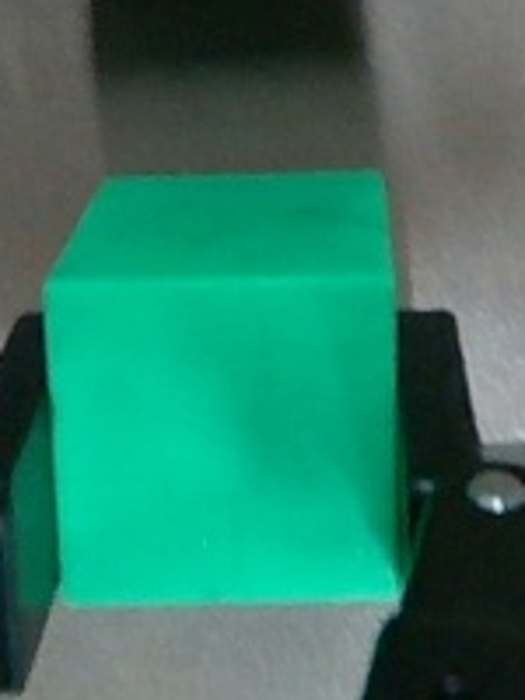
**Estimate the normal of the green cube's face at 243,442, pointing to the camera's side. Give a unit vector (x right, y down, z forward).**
x=-0.03, y=0.33, z=-0.94

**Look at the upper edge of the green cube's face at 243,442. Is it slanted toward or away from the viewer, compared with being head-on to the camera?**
Toward.

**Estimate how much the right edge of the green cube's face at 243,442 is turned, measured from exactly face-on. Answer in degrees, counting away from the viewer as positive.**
-3

